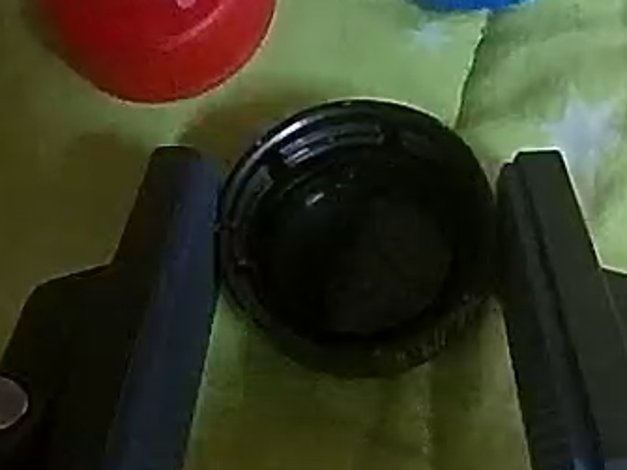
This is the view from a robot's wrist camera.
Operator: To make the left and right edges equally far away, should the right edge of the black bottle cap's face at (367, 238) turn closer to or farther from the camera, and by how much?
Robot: turn it farther from the camera by 5 deg
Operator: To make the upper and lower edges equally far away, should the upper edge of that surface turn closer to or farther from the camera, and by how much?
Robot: turn it farther from the camera by 1 deg
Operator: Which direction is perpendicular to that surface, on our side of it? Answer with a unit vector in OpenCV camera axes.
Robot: [-0.13, 0.01, -0.99]
